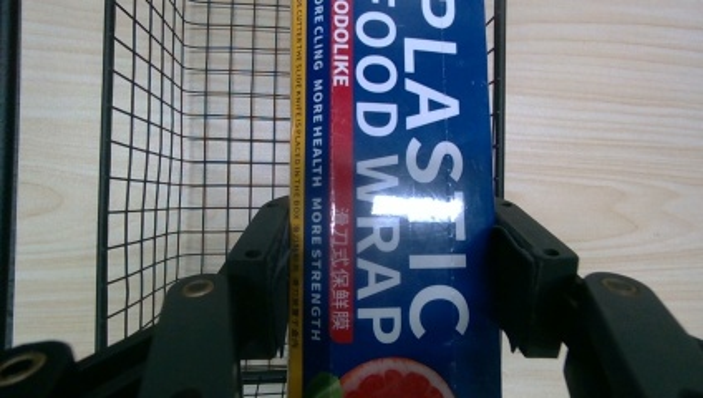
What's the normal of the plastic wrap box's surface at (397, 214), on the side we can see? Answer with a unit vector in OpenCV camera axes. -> [0.13, -0.15, -0.98]
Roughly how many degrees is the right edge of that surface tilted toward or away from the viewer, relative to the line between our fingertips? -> away from the viewer by 8°
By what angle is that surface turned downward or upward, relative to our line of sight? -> upward by 7°
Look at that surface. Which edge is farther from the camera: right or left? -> the right edge
